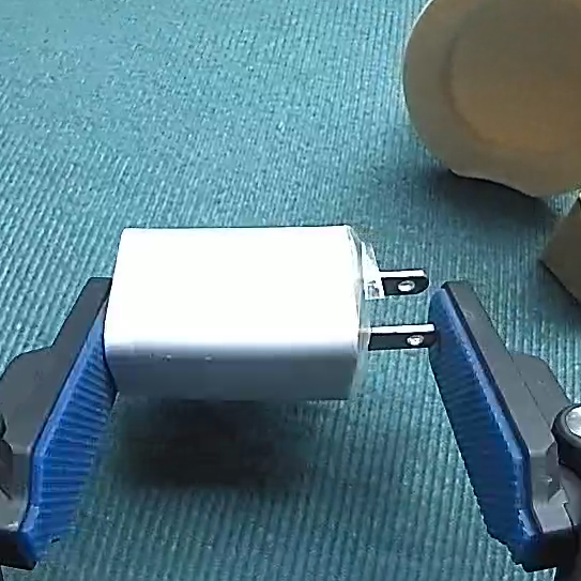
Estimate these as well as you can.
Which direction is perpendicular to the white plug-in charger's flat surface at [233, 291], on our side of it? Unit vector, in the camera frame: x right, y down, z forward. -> (0.02, -0.49, -0.87)
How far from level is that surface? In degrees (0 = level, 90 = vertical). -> 4 deg
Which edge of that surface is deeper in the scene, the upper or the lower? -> upper
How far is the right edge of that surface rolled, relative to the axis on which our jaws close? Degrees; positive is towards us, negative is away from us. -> 1
